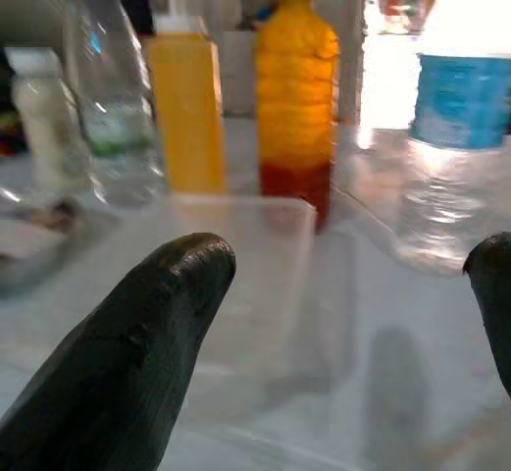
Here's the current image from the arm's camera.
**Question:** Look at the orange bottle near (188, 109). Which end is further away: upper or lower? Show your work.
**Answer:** Ends: upper (183, 15); lower (193, 194)
Axis, lower to upper (right, down, forward): (0.03, -0.84, -0.54)
Result: the lower end

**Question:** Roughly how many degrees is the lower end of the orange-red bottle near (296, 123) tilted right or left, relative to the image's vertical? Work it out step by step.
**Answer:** Ends: lower (300, 230); upper (291, 0)
Result: 2 degrees right

